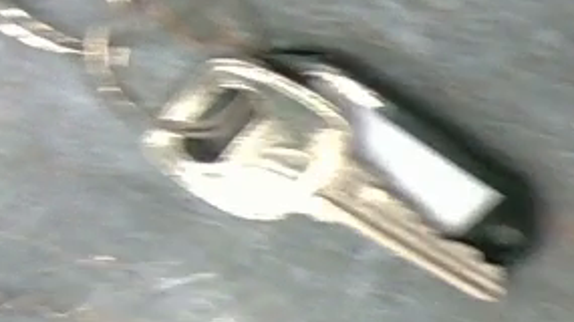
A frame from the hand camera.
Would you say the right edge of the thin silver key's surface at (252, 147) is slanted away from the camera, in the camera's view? no
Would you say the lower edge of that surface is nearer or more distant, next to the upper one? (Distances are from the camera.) more distant
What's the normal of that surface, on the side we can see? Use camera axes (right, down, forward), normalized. x=-0.26, y=0.44, z=-0.86
